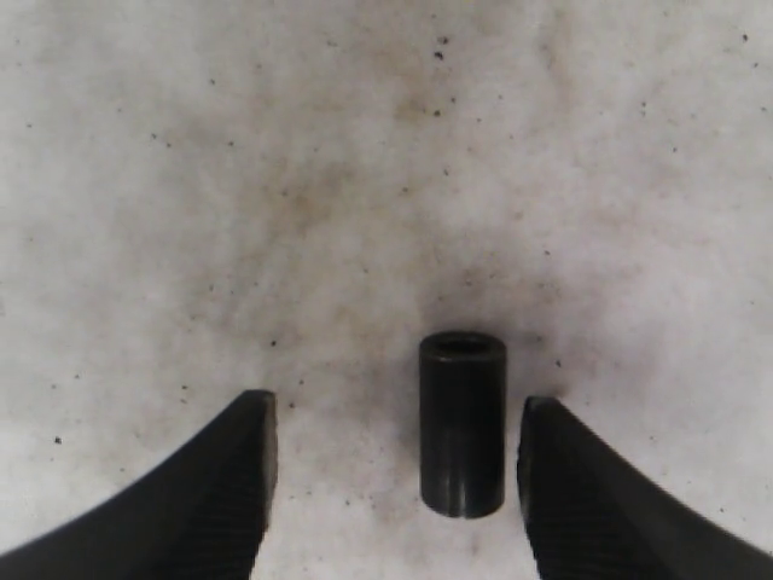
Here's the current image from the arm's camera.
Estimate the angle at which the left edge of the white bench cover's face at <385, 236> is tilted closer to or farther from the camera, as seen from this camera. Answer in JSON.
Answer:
{"direction": "none", "degrees": 0}
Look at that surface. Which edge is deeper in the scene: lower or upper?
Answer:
the lower edge
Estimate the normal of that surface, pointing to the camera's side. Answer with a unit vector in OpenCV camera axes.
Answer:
[0.00, 0.25, -0.97]
